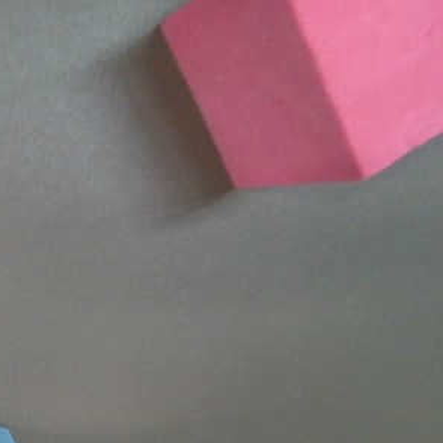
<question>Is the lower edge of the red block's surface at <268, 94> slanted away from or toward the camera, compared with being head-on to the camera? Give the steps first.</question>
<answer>Normal (right, down, forward): (-0.76, 0.50, -0.42)
Result: away</answer>
